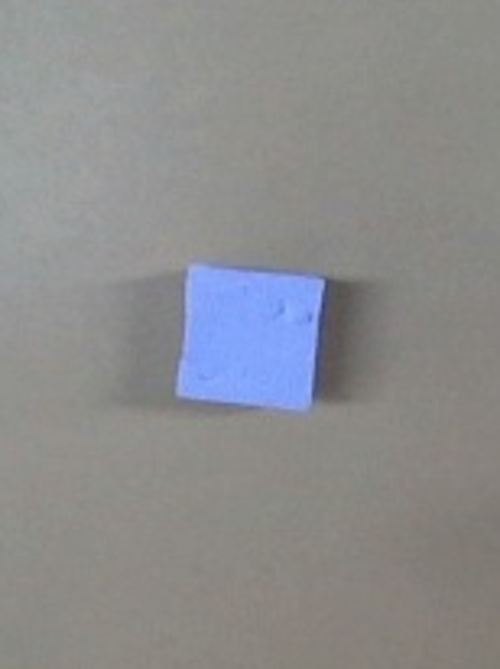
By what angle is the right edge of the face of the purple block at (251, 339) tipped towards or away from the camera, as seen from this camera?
2° towards
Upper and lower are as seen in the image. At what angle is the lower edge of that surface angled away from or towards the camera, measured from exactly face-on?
4° away
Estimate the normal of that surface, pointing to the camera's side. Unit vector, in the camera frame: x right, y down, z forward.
[-0.04, 0.06, -1.00]
